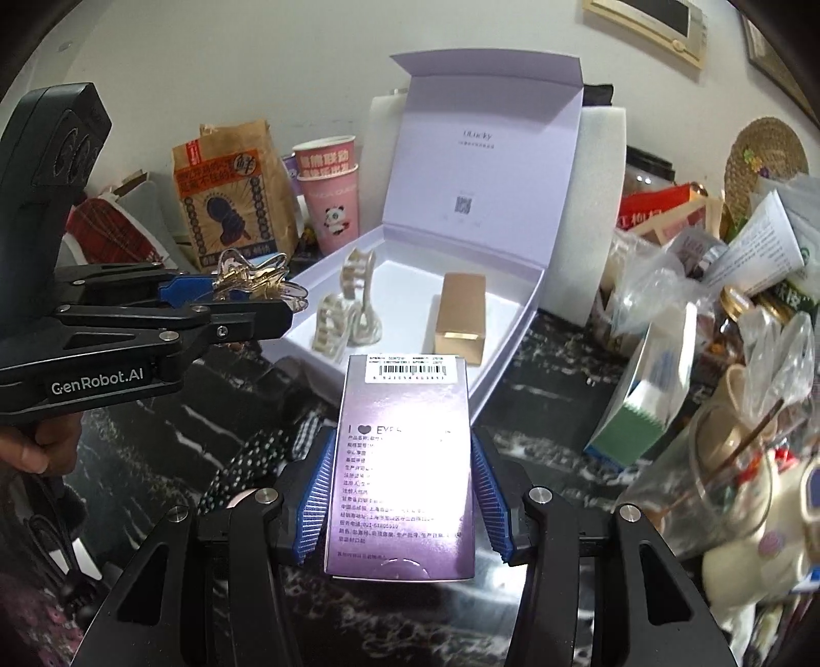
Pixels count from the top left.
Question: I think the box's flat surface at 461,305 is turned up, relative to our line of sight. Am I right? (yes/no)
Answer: Yes.

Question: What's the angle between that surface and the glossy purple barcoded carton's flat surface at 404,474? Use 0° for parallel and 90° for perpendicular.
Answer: 10°.

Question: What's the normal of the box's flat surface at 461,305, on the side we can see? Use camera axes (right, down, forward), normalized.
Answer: x=-0.06, y=-0.73, z=-0.68

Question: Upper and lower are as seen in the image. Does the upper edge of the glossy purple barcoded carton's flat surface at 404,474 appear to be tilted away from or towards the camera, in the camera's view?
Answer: Away.

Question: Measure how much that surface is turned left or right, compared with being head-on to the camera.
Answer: 0°.

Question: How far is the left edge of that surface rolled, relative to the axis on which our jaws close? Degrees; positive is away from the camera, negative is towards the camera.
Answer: 1

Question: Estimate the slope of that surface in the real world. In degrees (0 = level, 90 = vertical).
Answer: 9°.

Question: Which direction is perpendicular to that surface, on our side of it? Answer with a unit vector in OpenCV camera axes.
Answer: x=0.01, y=-0.62, z=-0.78

